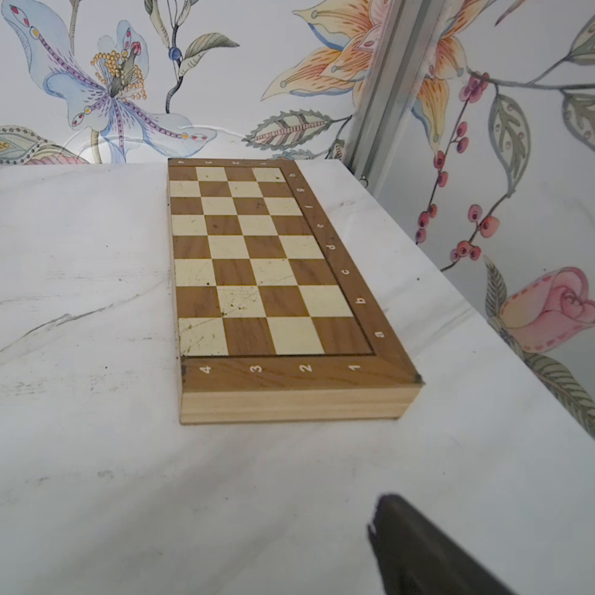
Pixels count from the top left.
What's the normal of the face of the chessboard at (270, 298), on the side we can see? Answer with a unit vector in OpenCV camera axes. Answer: x=0.22, y=-0.74, z=-0.63
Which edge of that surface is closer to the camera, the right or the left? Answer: Left
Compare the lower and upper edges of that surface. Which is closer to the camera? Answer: Lower
